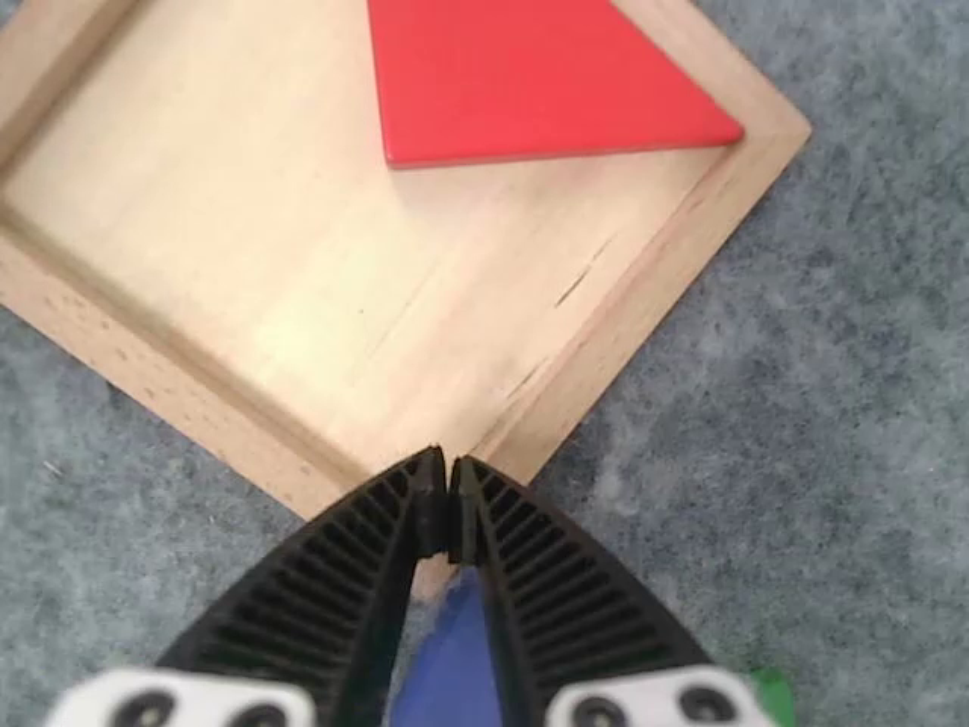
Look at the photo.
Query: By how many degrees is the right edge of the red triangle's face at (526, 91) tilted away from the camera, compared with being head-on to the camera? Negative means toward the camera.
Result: 9
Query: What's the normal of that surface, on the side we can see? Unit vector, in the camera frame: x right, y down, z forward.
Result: x=0.09, y=0.11, z=-0.99
